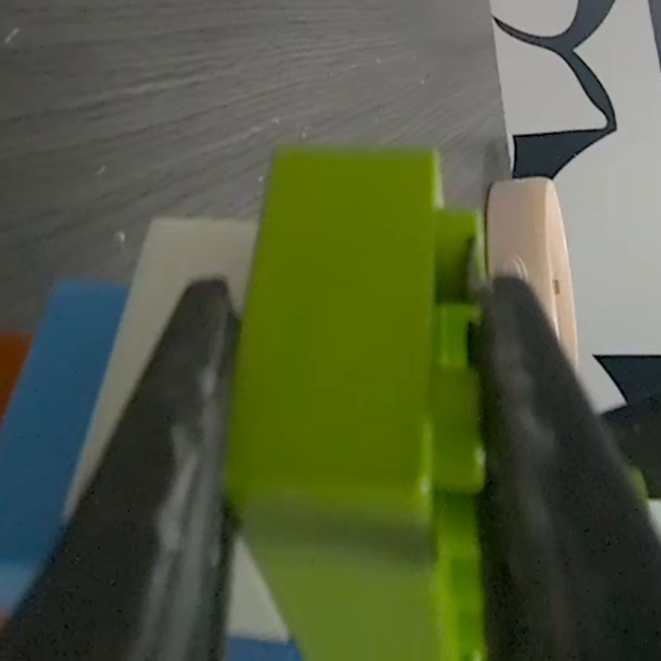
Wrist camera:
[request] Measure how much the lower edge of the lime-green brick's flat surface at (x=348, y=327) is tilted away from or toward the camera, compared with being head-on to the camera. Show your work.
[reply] Normal (right, down, forward): x=-0.13, y=-0.27, z=-0.96
Result: 16 degrees toward the camera.
